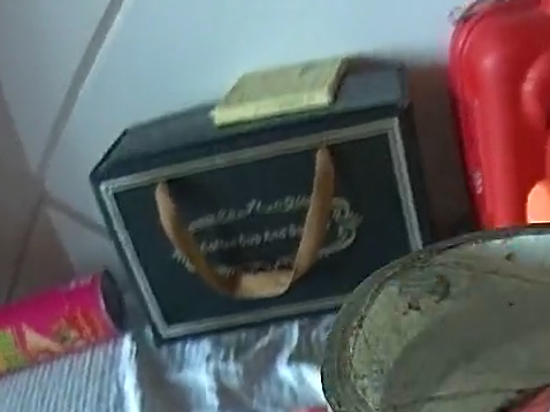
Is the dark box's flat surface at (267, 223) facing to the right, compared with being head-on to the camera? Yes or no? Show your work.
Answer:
Normal (right, down, forward): (-0.13, 0.44, -0.89)
Result: No
